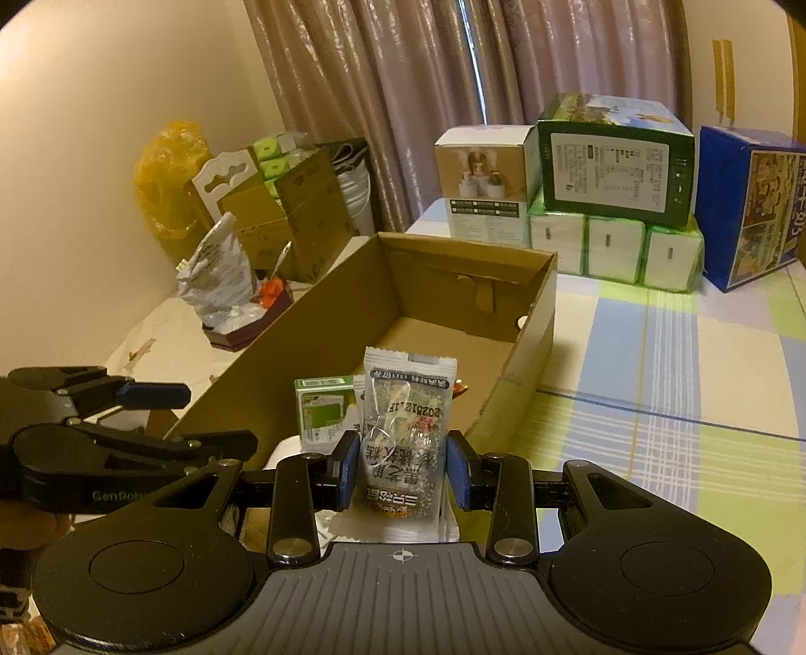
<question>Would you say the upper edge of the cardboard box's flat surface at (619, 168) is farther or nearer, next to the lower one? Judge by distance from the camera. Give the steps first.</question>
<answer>Normal (right, down, forward): (-0.44, 0.64, -0.63)
Result: Nearer.</answer>
